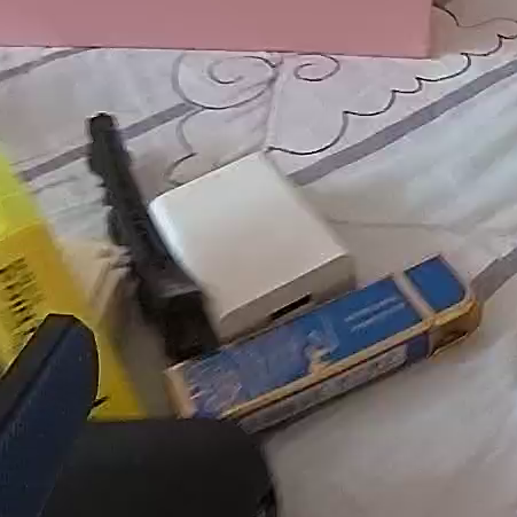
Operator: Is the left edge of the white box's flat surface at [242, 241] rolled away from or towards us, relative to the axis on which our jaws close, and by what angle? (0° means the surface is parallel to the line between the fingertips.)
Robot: away by 5°
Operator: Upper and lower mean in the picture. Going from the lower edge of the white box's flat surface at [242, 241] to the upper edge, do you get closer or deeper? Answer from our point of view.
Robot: deeper
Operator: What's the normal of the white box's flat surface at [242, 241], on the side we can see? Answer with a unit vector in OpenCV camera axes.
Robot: [-0.17, -0.63, -0.76]
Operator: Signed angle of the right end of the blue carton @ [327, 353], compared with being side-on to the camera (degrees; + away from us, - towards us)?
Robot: 12
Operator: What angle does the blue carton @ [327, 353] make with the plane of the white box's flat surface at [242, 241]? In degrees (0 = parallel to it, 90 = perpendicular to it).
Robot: 2°
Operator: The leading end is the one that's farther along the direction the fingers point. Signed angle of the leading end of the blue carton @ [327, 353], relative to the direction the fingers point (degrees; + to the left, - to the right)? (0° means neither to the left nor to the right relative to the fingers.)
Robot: -65
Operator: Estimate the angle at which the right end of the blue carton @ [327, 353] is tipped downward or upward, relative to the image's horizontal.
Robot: up by 25°
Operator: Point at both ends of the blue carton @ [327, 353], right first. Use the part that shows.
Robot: [469, 283] and [183, 417]
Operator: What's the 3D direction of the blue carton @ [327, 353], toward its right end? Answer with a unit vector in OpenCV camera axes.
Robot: [0.91, -0.38, 0.17]
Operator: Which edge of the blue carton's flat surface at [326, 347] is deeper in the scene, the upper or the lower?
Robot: upper
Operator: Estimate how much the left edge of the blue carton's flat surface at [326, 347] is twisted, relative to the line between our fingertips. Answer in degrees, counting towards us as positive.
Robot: -2
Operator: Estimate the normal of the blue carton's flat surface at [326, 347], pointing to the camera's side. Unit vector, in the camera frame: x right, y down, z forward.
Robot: [-0.12, -0.61, -0.78]
